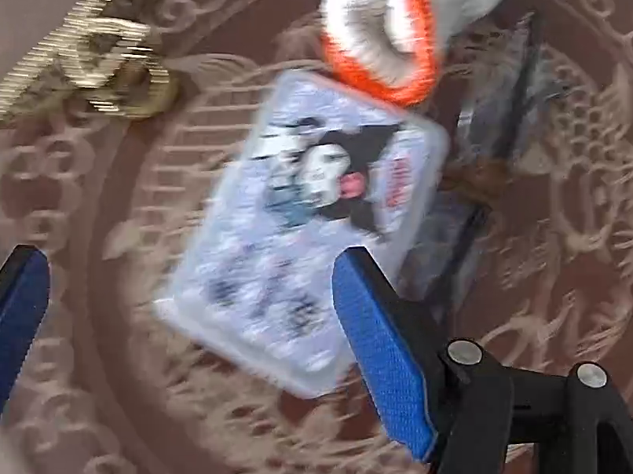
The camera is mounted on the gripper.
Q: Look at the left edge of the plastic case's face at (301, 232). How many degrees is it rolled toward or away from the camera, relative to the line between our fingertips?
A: Away by 15 degrees.
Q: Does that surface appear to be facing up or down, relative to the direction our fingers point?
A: Up.
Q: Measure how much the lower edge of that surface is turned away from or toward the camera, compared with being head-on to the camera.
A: Toward by 8 degrees.
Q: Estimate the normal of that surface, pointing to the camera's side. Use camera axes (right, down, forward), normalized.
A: [0.02, -0.13, -0.99]
